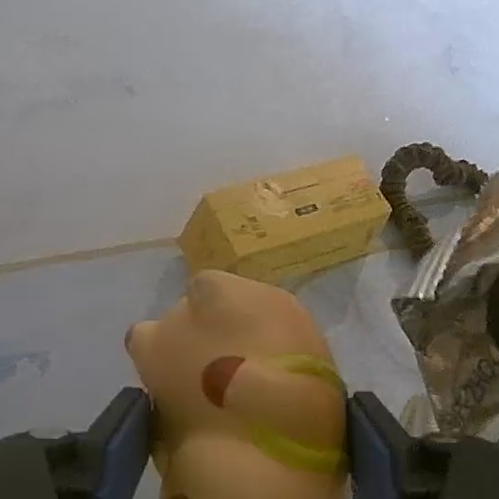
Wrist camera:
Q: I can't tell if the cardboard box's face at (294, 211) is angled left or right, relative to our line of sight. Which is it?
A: Right
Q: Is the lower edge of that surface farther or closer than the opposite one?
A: Closer
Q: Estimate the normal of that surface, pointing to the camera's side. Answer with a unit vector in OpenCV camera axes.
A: (0.18, -0.57, -0.80)
